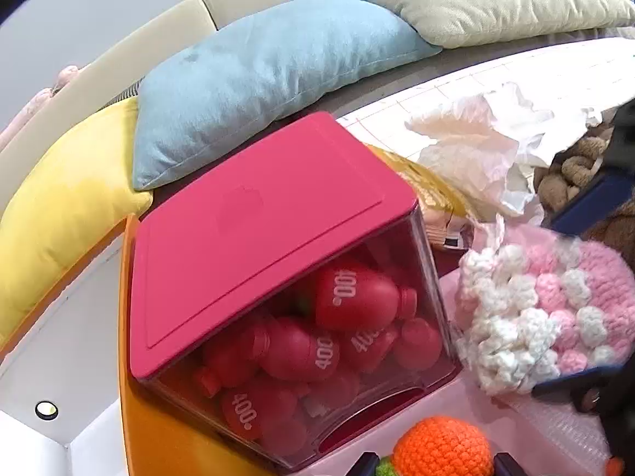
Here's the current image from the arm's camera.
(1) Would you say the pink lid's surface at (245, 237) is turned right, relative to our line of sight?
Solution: No
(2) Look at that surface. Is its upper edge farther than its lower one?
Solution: Yes
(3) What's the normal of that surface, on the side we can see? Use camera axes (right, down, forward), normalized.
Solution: (-0.36, -0.70, -0.62)
